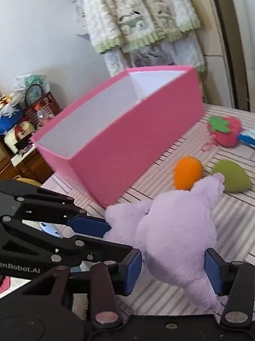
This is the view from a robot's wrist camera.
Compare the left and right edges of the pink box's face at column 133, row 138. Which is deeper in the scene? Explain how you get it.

Normal (right, down, forward): [0.63, 0.28, -0.73]
Result: Right.

